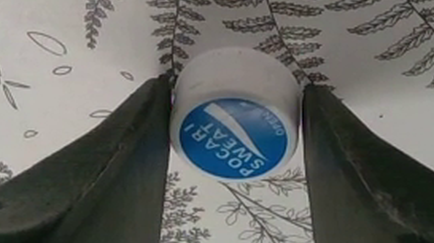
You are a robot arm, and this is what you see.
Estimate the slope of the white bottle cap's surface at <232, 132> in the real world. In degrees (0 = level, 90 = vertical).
4 deg

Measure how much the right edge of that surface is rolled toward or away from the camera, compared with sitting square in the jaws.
0 deg

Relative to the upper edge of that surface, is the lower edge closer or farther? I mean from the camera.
farther

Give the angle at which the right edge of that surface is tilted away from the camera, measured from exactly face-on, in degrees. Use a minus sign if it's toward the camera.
-2

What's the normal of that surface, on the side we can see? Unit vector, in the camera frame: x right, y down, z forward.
x=-0.05, y=0.62, z=-0.78

